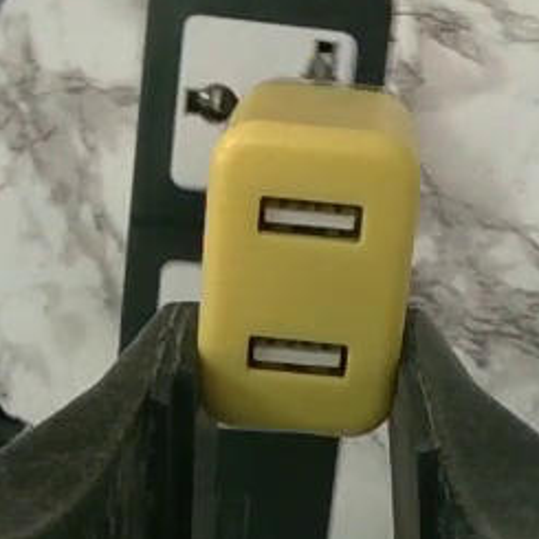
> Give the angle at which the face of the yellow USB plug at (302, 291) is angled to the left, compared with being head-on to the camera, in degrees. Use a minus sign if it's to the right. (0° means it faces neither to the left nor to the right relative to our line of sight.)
5
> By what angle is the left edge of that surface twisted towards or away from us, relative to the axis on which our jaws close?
away from us by 2 deg
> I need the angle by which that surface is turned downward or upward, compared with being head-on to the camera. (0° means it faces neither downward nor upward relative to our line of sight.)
downward by 24 deg
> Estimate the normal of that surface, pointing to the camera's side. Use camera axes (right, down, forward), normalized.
[-0.11, 0.38, -0.92]
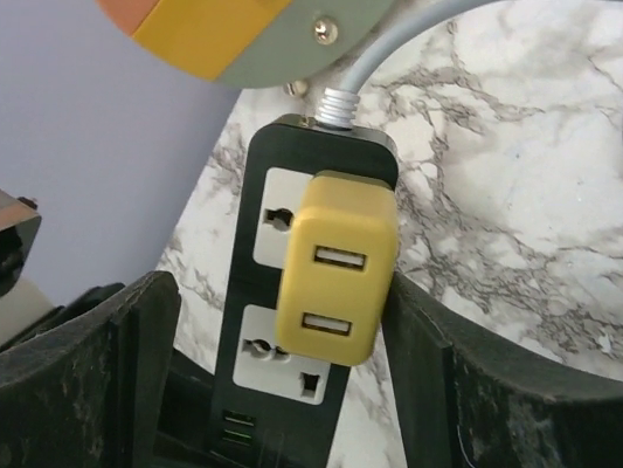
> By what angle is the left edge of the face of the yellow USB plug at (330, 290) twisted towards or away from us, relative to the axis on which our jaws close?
away from us by 8 deg
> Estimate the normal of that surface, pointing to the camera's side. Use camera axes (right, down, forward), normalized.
[-0.11, 0.35, -0.93]
